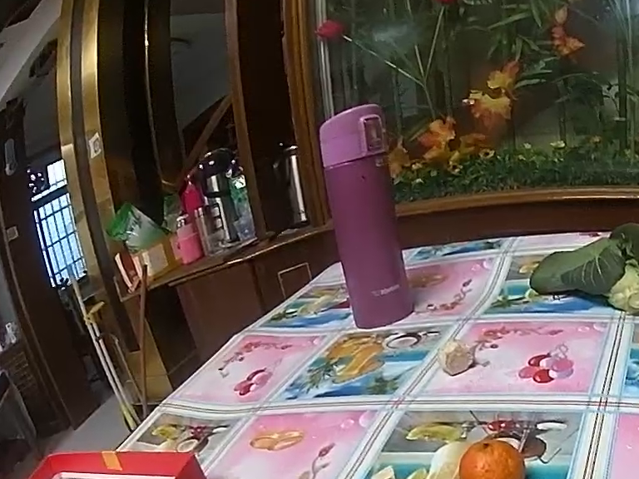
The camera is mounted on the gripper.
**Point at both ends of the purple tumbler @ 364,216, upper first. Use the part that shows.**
350,108 and 385,325

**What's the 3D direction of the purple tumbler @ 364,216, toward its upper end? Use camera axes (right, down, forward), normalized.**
(-0.25, -0.95, -0.19)

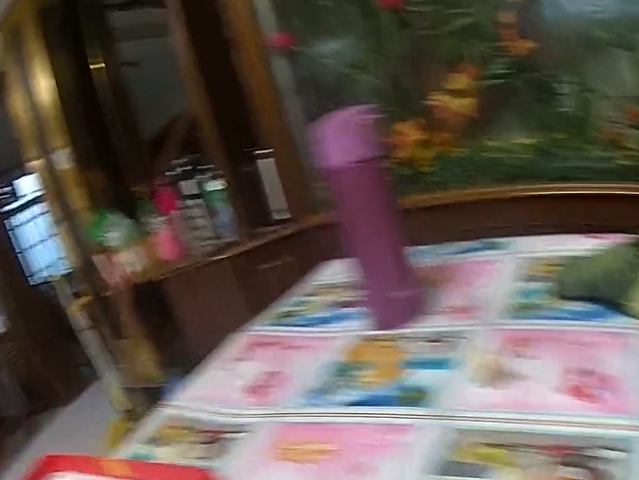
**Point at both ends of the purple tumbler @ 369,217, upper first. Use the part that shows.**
336,110 and 401,326

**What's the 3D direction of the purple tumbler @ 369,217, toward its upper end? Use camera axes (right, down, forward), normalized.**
(-0.33, -0.93, -0.19)

